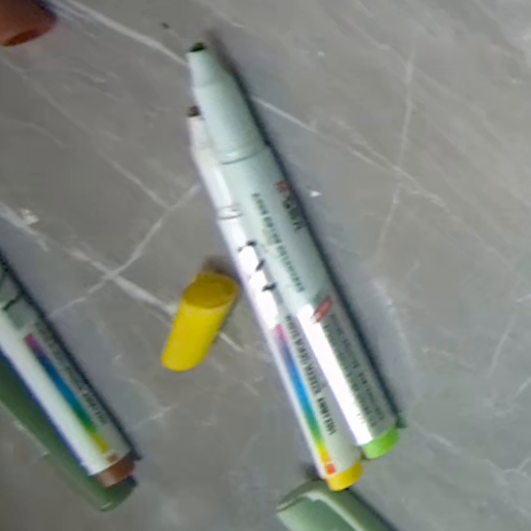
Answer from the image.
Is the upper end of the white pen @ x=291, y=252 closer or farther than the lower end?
closer
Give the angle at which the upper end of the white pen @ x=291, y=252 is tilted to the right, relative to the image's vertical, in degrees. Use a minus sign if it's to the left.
-26
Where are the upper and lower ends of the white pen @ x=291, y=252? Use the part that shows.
x=191, y=45 and x=387, y=452
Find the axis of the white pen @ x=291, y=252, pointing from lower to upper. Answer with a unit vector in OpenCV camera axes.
x=-0.41, y=-0.85, z=-0.33
